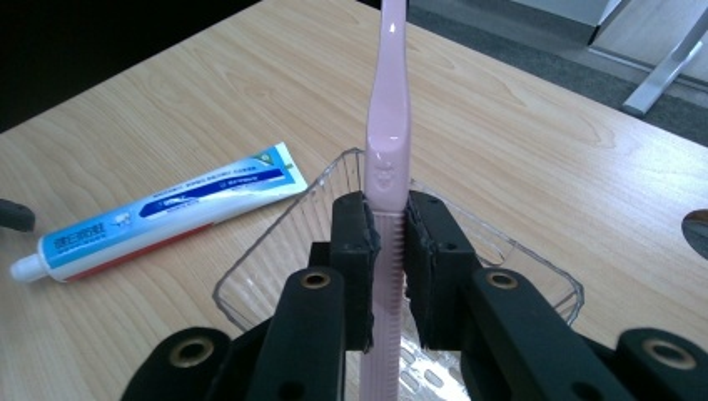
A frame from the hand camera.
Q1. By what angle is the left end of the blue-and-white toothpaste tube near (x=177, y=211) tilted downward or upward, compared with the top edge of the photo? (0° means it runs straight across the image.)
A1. 22 degrees down

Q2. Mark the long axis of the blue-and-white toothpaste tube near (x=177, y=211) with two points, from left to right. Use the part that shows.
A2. (x=13, y=277) and (x=298, y=164)

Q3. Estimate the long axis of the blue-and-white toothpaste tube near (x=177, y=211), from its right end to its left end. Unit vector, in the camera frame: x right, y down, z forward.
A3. x=-0.86, y=0.39, z=-0.31

